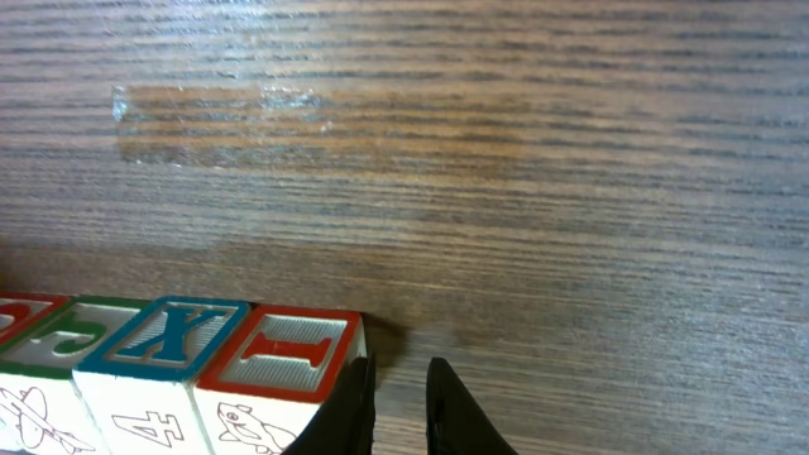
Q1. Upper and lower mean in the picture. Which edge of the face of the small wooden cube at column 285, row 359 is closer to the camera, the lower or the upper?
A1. lower

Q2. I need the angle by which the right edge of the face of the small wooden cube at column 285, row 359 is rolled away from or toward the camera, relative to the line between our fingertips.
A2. 2 degrees toward

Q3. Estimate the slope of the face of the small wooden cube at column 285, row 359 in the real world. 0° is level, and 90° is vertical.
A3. 88 degrees

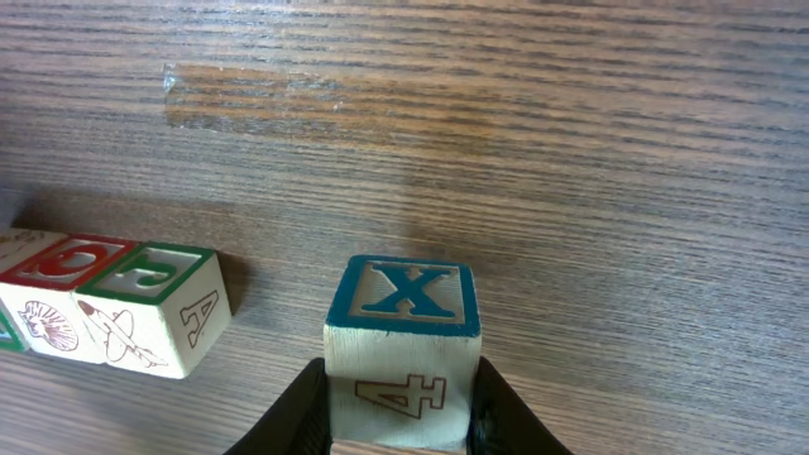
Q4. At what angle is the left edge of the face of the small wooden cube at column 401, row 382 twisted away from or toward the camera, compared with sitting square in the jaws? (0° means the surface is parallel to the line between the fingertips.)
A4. 5 degrees away

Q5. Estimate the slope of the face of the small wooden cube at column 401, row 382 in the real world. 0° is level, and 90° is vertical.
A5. 9 degrees

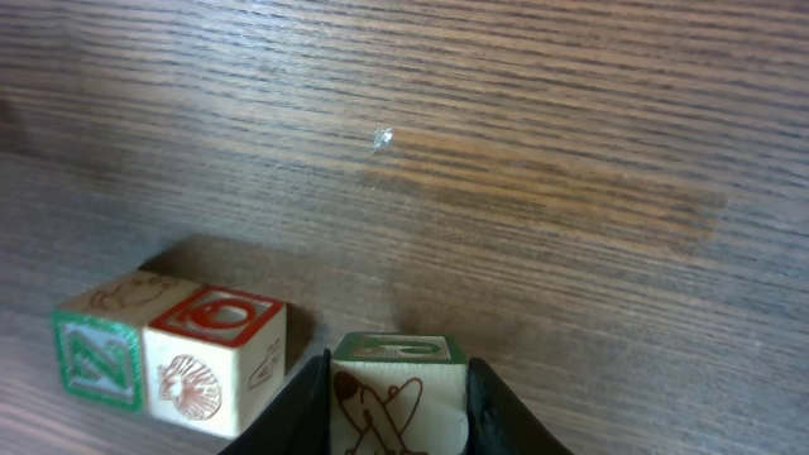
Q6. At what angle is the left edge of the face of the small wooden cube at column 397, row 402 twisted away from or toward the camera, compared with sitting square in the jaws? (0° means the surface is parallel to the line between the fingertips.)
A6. 1 degree toward

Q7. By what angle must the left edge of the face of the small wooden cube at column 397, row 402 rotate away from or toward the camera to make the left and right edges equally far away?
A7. 0 degrees

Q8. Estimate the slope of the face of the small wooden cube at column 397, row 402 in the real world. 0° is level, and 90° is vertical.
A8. 18 degrees

